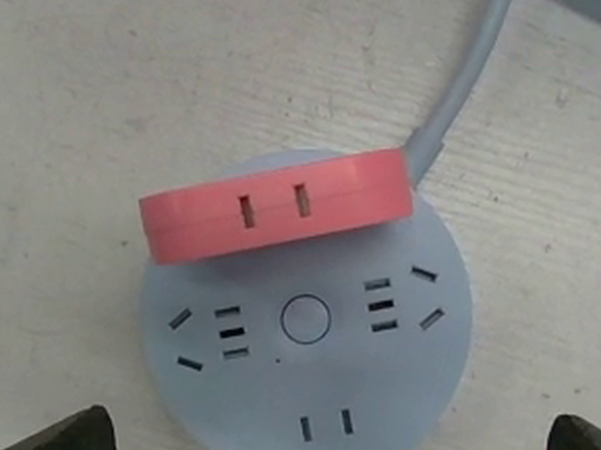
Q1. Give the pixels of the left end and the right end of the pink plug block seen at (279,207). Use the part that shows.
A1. (145,234) and (410,180)

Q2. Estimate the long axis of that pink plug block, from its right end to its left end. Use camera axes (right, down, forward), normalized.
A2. (-0.98, 0.20, 0.02)

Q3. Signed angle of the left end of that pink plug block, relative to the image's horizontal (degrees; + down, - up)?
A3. 12

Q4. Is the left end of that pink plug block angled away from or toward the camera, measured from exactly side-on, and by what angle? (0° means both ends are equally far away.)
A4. away from the camera by 3 deg

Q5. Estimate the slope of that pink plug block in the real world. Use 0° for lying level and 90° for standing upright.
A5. 1 deg

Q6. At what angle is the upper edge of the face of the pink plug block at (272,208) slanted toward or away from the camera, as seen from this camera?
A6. toward the camera by 1 deg

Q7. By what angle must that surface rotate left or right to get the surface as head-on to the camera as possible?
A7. turn it right by 3 deg

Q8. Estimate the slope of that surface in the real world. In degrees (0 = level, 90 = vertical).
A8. 4 deg

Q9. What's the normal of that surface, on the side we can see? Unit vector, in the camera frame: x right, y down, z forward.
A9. (-0.03, 0.03, -1.00)

